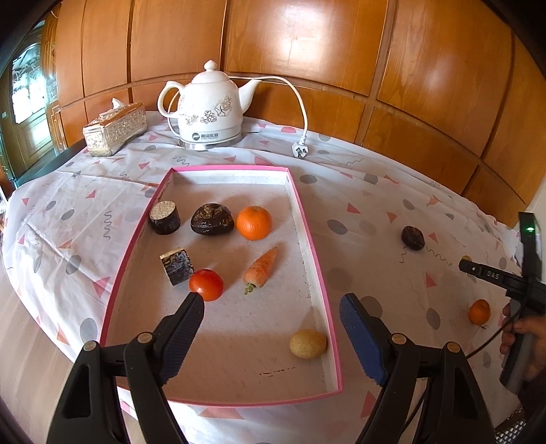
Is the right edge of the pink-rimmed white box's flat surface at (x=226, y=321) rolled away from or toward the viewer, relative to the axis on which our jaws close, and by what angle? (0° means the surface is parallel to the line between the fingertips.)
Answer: 5° away
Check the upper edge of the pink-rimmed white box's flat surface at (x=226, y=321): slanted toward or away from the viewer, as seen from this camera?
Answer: Away
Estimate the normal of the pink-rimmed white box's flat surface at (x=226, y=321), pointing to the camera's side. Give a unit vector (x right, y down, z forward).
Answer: [0.11, -0.73, -0.67]
